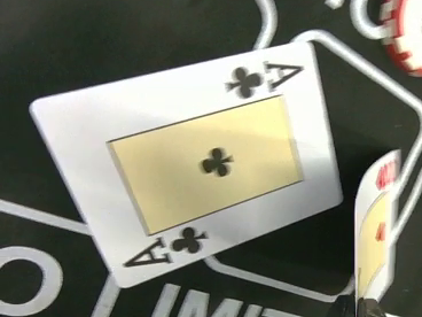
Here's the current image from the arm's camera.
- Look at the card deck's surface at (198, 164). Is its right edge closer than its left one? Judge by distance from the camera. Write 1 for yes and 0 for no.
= 0
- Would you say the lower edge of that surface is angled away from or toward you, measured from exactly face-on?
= away from me
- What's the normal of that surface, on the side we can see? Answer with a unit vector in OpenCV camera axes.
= [0.24, 0.15, -0.96]
